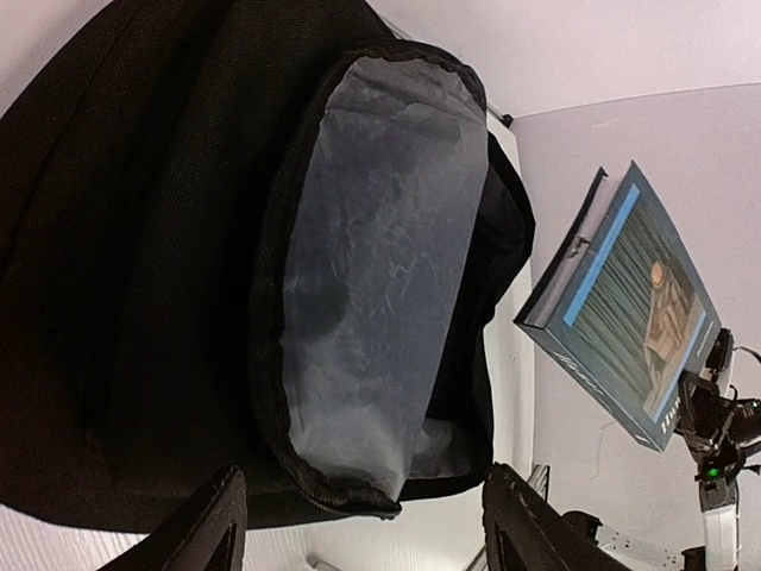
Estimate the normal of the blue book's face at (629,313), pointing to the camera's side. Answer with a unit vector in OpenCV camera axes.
x=0.31, y=0.08, z=-0.95

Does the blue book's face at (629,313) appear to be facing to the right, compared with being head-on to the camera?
Yes

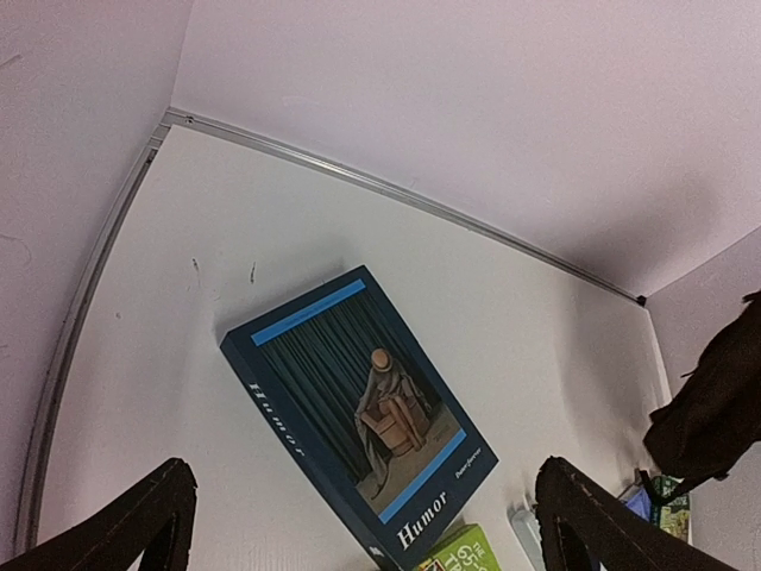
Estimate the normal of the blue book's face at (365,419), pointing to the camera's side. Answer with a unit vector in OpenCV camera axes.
x=0.52, y=-0.45, z=-0.73

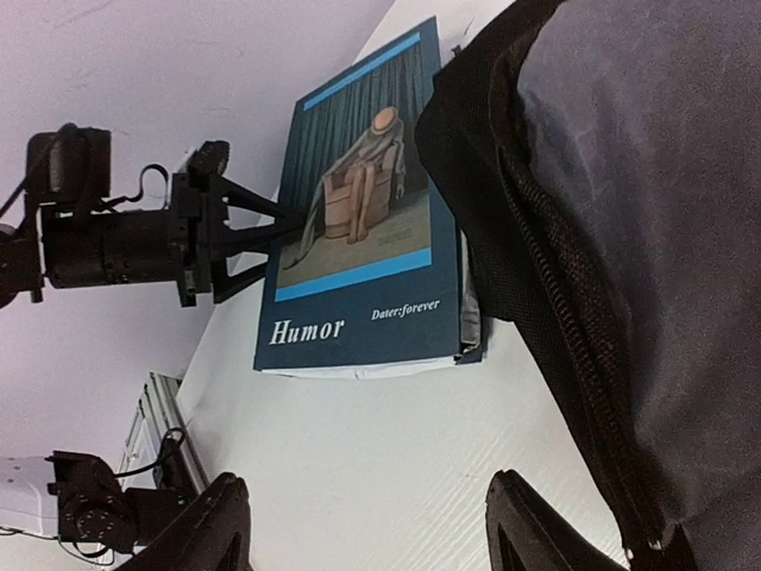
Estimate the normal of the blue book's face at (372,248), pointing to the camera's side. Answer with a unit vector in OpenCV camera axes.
x=-0.61, y=-0.28, z=-0.74

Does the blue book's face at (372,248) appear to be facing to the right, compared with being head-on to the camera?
No

